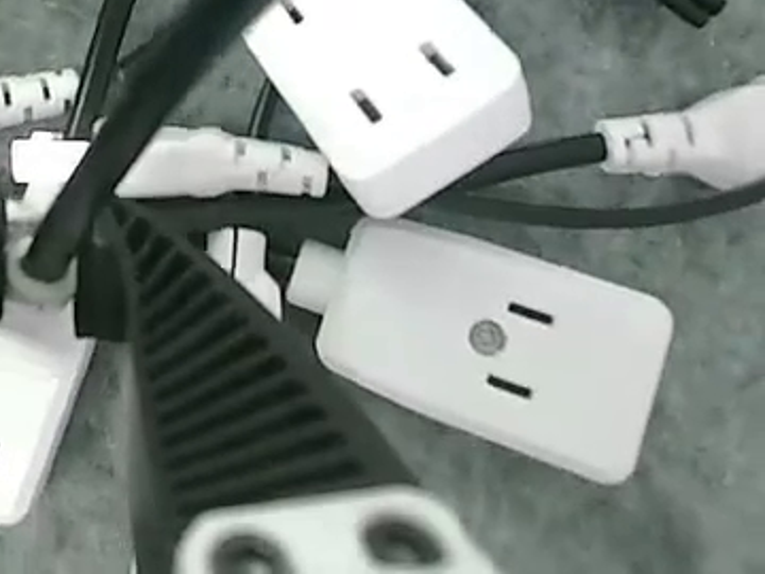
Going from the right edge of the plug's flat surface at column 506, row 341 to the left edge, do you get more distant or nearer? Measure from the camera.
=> Nearer.
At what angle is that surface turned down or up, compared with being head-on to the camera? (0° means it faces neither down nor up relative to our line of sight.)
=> Down by 9°.
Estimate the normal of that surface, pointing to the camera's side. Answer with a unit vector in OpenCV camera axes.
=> x=0.18, y=0.10, z=-0.98
